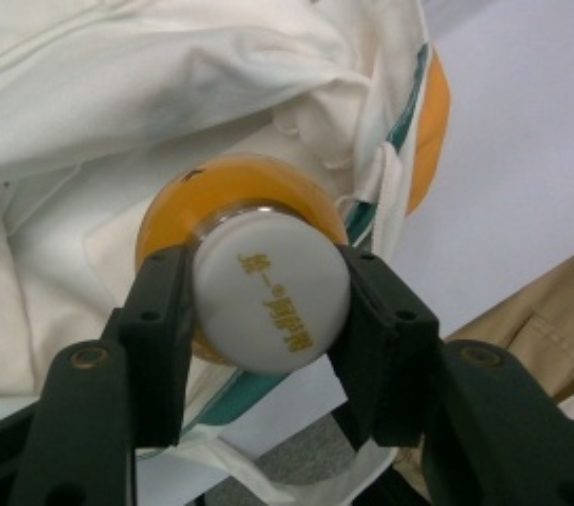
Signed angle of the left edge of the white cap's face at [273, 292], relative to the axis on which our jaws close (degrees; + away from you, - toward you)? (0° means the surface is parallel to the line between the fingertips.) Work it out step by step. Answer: Normal (right, down, forward): (0.15, 0.09, -0.98)
Line between the fingertips: (0.99, 0.00, 0.15)
Result: 0
